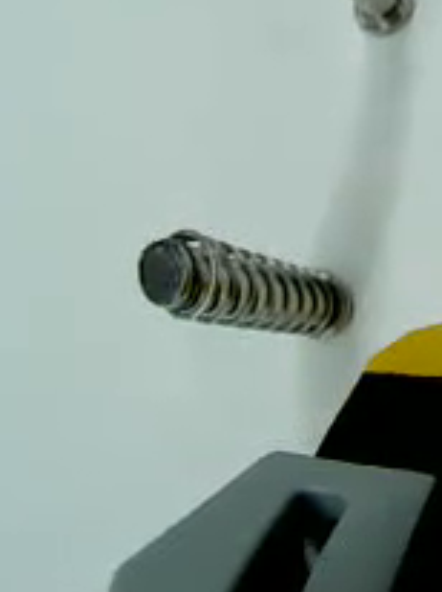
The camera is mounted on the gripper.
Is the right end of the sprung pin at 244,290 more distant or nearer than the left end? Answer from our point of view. more distant
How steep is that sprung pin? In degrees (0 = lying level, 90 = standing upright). 87 degrees
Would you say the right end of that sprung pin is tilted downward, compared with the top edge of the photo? yep
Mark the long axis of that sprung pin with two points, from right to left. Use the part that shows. 352,312 and 138,260
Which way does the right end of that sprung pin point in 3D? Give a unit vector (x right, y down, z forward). [0.63, 0.11, 0.77]
